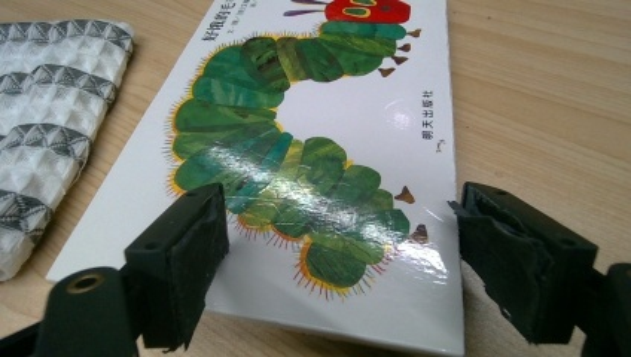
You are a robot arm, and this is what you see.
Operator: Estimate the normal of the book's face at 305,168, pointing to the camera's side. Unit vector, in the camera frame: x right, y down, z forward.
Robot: x=-0.09, y=-0.53, z=-0.84
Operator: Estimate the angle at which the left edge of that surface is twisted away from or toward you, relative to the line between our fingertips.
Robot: Away from me by 6°.
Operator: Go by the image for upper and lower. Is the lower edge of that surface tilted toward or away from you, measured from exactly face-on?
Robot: Toward me.
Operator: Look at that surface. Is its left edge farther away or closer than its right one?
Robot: Farther away.
